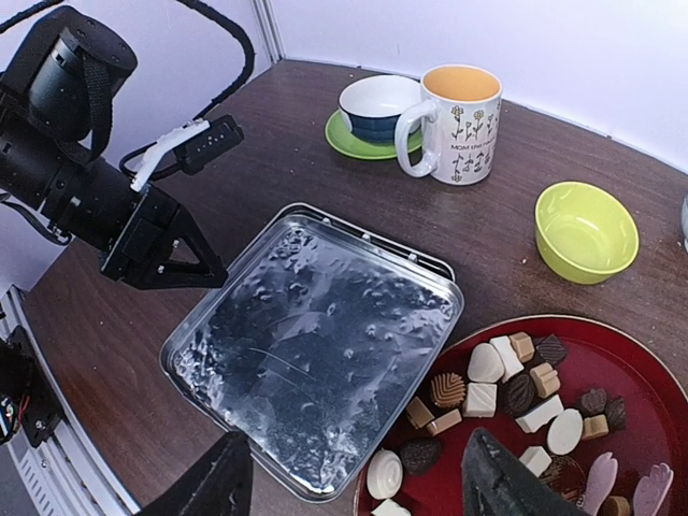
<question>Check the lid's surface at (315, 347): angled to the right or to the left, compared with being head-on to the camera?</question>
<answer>Left.</answer>
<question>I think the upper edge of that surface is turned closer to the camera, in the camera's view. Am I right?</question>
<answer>Nope.</answer>
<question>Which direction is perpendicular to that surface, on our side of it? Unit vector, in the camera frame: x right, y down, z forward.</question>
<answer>(-0.16, -0.59, -0.79)</answer>
